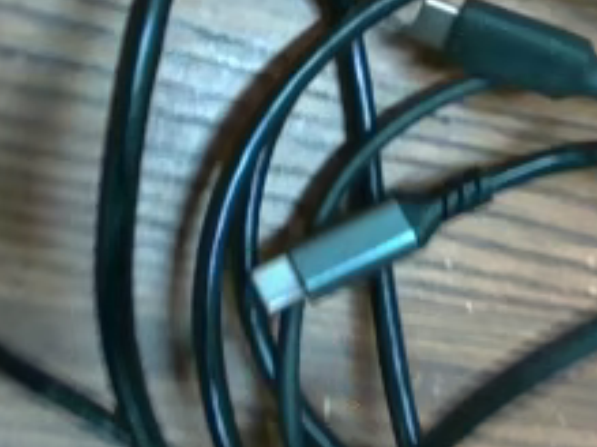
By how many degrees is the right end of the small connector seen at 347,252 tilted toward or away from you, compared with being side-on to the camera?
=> Away from me by 9°.
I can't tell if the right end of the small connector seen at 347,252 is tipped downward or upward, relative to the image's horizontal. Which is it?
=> Upward.
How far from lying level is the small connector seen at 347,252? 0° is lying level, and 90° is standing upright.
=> 7°.
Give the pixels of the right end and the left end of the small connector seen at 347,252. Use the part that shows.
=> 440,209 and 256,294
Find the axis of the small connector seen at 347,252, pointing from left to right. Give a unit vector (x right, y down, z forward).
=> [0.90, -0.42, 0.12]
